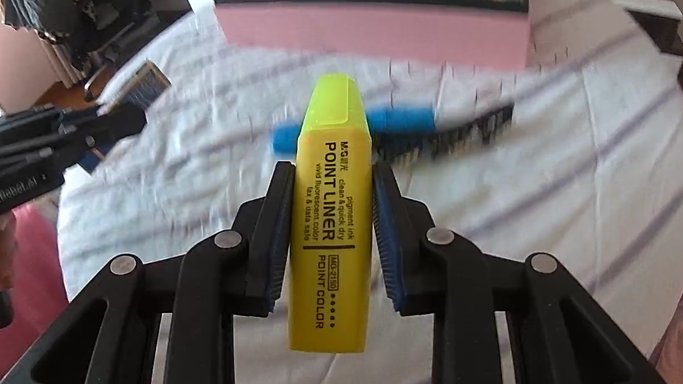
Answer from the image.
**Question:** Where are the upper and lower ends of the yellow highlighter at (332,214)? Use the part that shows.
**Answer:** (337,74) and (326,352)

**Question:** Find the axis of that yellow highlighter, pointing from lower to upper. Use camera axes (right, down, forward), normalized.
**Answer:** [0.02, -0.95, 0.31]

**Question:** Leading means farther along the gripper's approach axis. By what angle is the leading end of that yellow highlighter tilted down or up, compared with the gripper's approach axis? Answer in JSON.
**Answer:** {"direction": "up", "degrees": 39}

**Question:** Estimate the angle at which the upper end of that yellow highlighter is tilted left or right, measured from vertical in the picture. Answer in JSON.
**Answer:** {"direction": "right", "degrees": 2}

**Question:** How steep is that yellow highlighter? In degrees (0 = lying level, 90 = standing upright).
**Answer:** 14°

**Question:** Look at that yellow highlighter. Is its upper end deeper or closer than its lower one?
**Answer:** Deeper

